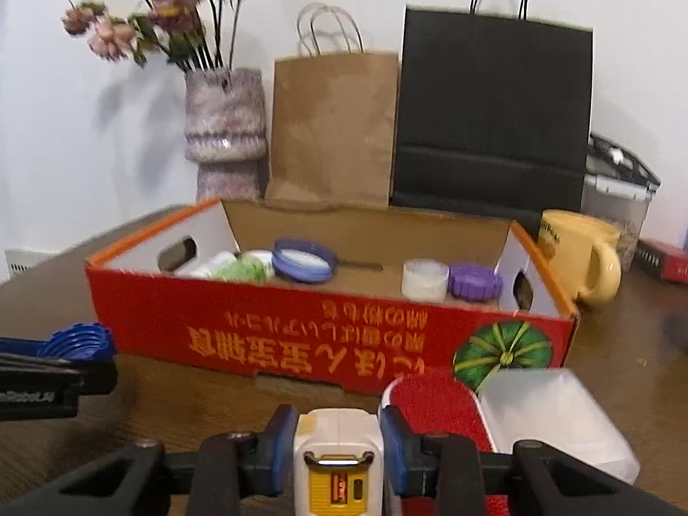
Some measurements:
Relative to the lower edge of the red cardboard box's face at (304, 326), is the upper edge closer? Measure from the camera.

Yes

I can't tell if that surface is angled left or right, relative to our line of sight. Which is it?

Left

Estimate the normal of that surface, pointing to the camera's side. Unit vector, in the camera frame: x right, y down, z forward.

(-0.19, 0.37, -0.91)

